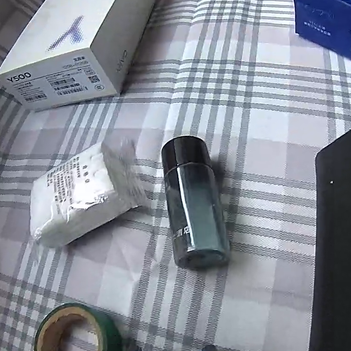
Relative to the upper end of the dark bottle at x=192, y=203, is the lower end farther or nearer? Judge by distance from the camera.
Nearer.
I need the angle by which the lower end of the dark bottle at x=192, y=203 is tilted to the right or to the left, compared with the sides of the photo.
11 degrees right.
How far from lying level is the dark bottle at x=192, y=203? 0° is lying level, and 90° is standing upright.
2 degrees.
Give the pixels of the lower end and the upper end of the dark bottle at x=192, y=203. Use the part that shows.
x=204, y=270 and x=179, y=136
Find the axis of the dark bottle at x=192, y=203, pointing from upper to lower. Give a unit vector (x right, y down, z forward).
x=0.14, y=0.84, z=-0.53
